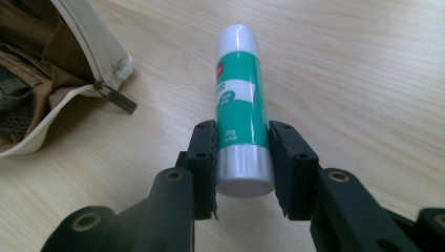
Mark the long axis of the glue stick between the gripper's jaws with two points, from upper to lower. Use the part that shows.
(239,24) and (244,196)
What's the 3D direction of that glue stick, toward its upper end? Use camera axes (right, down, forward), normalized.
(0.02, -0.85, 0.53)
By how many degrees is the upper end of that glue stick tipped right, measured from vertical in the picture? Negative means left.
-2
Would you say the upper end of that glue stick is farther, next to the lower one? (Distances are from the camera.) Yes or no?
Yes
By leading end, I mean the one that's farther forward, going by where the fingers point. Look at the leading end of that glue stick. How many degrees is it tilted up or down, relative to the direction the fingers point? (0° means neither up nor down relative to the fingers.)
40° up
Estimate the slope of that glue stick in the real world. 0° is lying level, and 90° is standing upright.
2°
